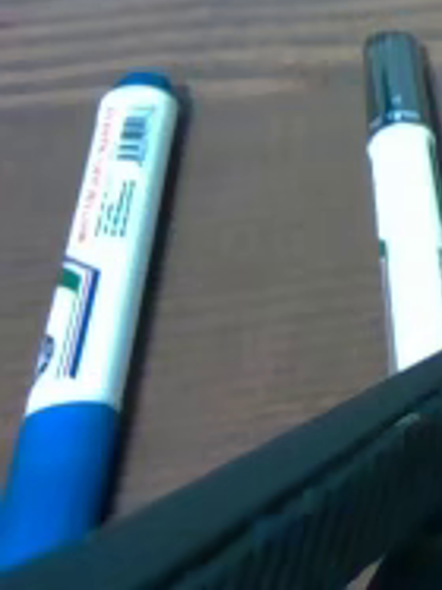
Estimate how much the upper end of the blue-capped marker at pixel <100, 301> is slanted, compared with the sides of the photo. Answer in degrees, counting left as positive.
-10
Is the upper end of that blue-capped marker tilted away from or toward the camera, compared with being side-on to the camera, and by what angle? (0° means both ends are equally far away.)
Away by 36 degrees
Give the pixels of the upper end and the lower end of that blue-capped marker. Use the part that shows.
<138, 72> and <53, 557>
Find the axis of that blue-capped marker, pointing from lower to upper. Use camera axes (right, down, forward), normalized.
[-0.01, -0.82, 0.58]
